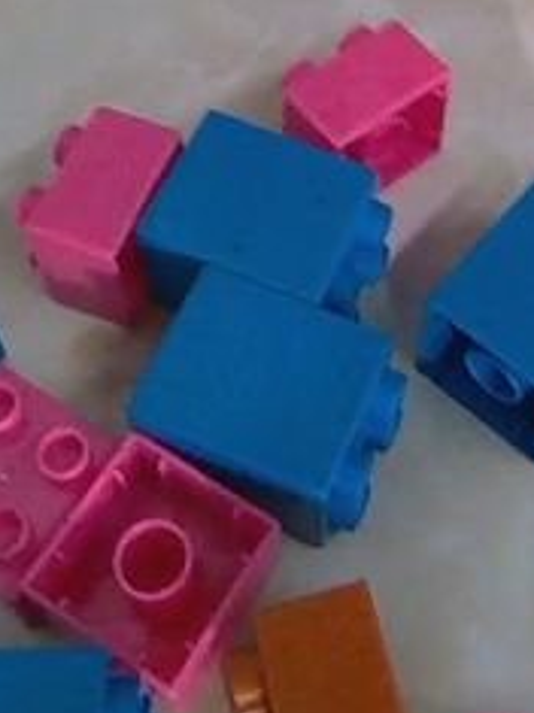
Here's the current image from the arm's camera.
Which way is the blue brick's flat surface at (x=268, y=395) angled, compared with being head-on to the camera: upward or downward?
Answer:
Up
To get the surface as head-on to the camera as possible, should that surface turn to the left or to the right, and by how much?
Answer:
Turn it right by 2°
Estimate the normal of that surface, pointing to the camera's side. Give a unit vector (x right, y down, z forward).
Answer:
(-0.04, -0.40, -0.92)
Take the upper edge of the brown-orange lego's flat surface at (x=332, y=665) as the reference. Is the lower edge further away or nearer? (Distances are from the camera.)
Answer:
Nearer
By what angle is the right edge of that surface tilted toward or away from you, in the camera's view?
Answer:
Toward by 1°
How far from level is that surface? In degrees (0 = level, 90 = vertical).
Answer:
2°
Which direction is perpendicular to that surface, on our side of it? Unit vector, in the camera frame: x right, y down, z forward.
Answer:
(-0.06, -0.38, -0.92)
